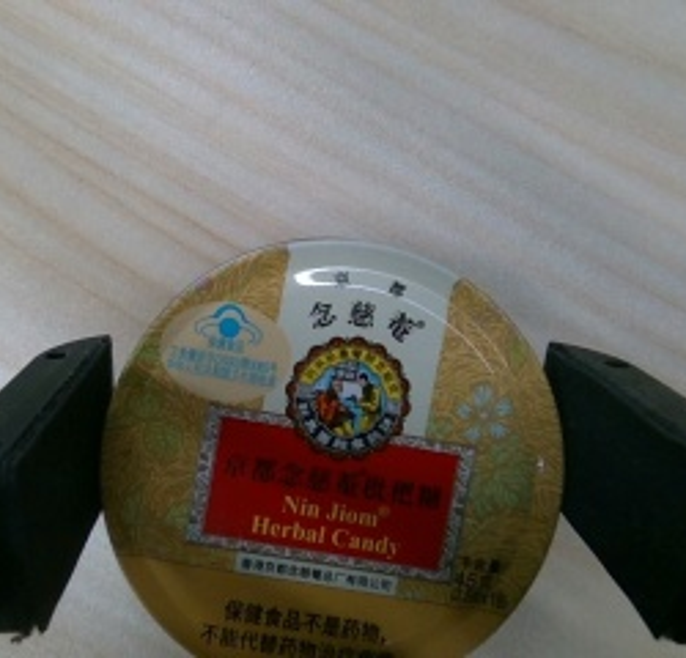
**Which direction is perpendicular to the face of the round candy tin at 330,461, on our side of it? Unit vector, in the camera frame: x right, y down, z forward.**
x=0.10, y=0.04, z=-0.99

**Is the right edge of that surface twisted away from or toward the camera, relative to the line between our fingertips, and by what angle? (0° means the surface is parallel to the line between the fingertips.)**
Toward by 2 degrees.

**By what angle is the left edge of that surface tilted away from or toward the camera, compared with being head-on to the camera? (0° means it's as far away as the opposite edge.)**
Toward by 5 degrees.

